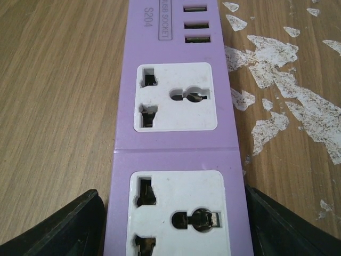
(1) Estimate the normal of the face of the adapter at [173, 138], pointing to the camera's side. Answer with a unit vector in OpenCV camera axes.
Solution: x=-0.04, y=-0.39, z=-0.92
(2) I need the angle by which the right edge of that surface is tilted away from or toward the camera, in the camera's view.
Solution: toward by 2 degrees
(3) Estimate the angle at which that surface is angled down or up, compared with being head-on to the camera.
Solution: up by 20 degrees
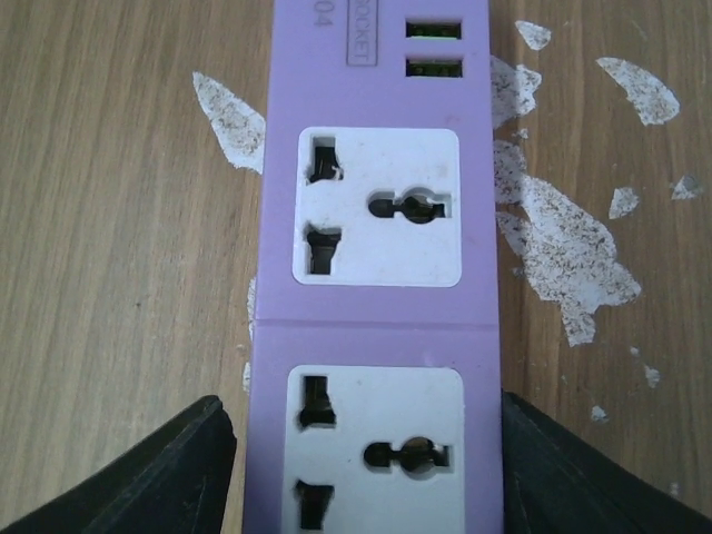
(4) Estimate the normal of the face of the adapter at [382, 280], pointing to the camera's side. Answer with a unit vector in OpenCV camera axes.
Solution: x=0.01, y=-0.20, z=-0.98
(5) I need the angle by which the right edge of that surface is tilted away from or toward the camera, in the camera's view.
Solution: away by 4 degrees
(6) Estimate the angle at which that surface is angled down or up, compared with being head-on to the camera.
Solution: up by 10 degrees
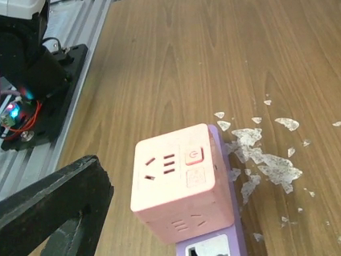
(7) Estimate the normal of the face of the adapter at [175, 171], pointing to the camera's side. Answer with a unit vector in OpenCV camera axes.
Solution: x=-0.35, y=-0.61, z=-0.71
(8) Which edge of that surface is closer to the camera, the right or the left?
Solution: right
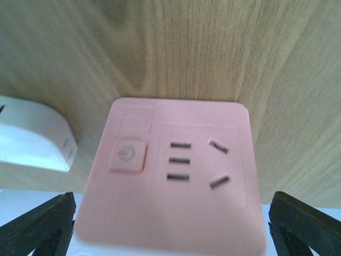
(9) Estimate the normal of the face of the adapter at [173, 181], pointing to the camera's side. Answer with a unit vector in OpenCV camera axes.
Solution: x=-0.02, y=-0.53, z=-0.85
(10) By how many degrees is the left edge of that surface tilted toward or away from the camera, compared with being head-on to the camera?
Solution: 0 degrees
